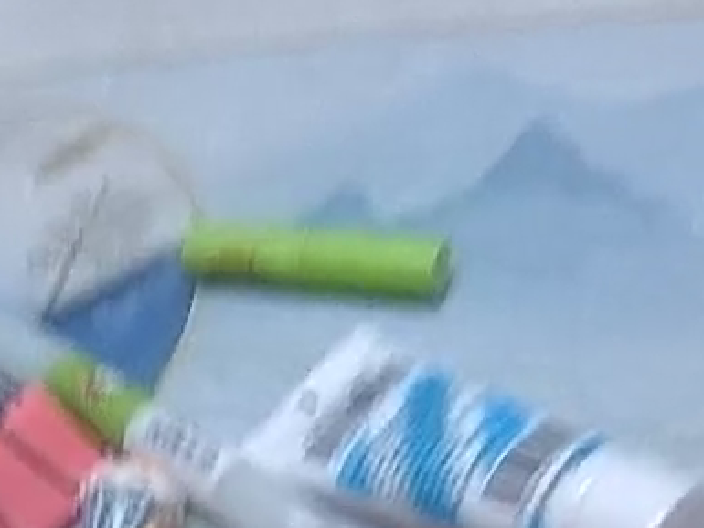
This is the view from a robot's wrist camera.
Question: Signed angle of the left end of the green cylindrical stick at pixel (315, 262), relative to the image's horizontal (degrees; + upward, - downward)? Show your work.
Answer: Ends: left (178, 250); right (452, 274)
Result: 5

